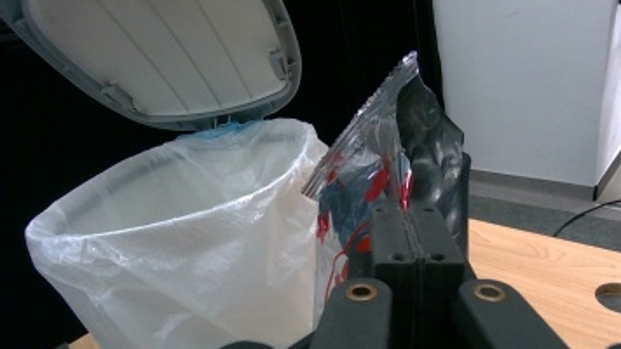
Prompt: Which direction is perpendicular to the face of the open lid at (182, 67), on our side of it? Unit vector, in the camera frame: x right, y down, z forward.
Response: [0.05, 0.84, -0.54]

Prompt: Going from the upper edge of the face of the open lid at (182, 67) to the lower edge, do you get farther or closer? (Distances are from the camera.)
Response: farther

